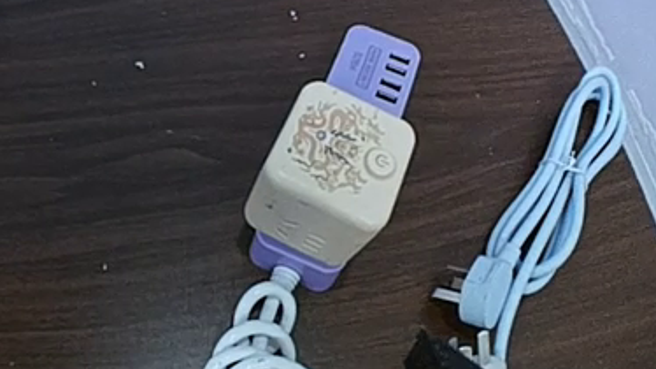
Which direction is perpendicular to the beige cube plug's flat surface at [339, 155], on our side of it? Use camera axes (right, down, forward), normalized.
[0.24, -0.38, -0.89]
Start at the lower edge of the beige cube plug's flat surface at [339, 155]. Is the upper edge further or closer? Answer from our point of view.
Further.
